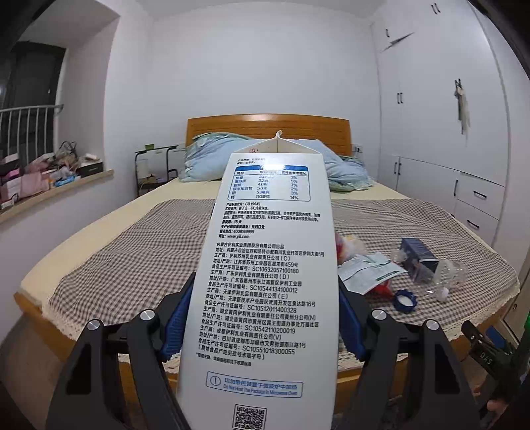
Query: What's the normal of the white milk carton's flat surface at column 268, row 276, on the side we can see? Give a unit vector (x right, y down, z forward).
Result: x=-0.06, y=-0.60, z=-0.80
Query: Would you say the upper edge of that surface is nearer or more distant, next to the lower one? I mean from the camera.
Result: more distant
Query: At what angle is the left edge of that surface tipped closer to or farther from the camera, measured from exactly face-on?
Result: farther from the camera by 3°
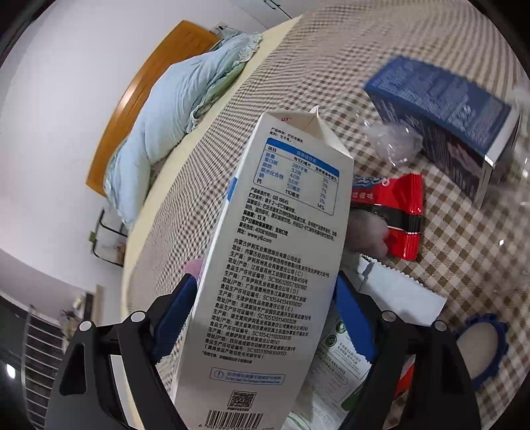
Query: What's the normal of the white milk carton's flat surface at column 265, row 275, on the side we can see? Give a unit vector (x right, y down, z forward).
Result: x=0.28, y=-0.23, z=-0.93
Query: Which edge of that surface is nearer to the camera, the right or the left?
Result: the left edge
